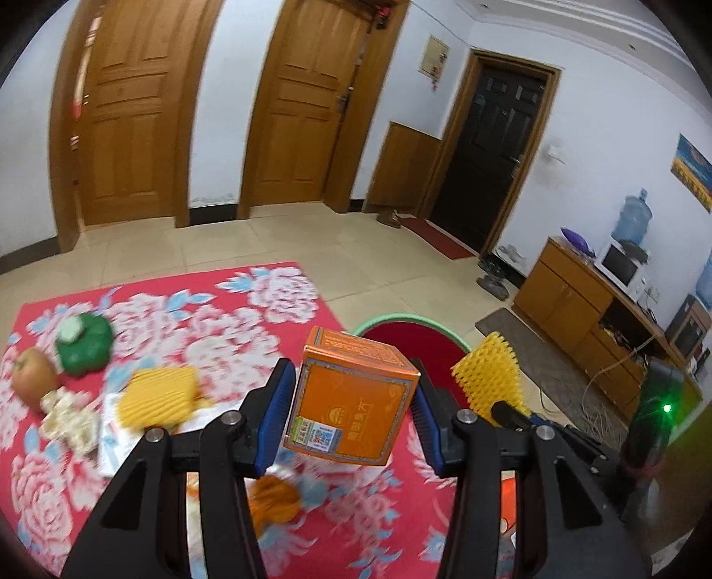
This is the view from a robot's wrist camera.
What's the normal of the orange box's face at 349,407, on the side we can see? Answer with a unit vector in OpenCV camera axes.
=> x=0.04, y=-0.01, z=-1.00
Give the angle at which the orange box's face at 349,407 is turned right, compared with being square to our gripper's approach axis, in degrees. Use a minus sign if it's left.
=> 1
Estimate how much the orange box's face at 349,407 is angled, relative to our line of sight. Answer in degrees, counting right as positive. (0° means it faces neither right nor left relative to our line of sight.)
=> 1
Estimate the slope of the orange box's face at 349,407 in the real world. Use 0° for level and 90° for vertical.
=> 55°
